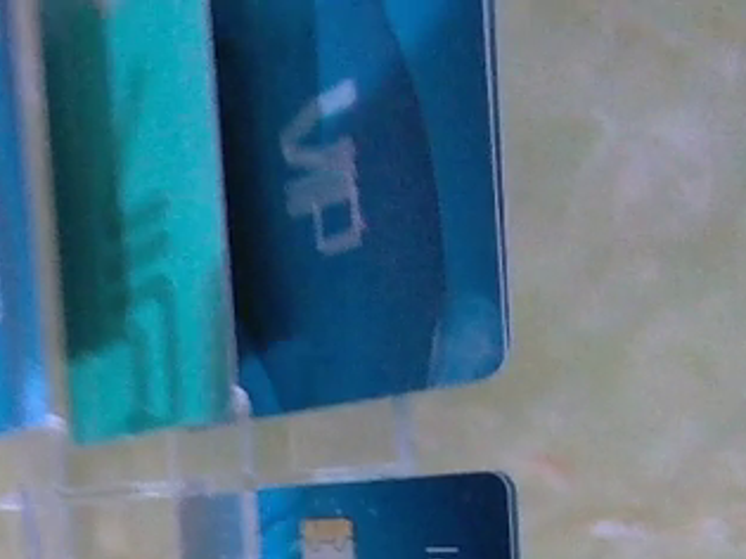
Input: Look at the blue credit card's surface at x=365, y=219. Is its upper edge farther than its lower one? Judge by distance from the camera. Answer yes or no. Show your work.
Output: Normal (right, down, forward): (-0.48, -0.10, -0.87)
Result: Yes
